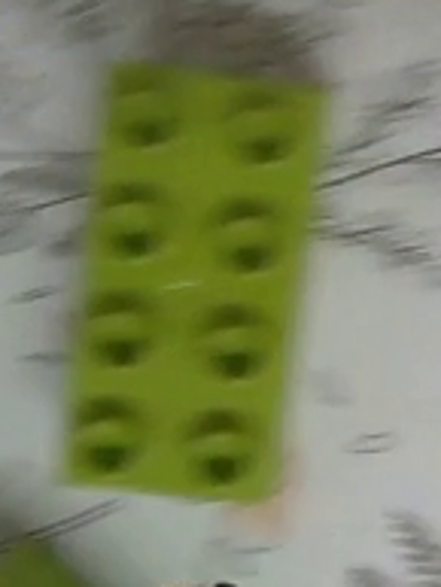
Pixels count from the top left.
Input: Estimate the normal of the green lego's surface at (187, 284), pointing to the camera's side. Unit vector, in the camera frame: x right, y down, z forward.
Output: x=-0.14, y=0.17, z=-0.98
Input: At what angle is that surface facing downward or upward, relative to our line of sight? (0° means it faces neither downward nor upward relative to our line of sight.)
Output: 10° down.
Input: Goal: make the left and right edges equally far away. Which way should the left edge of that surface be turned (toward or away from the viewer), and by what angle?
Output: Turn it 10° toward the viewer.
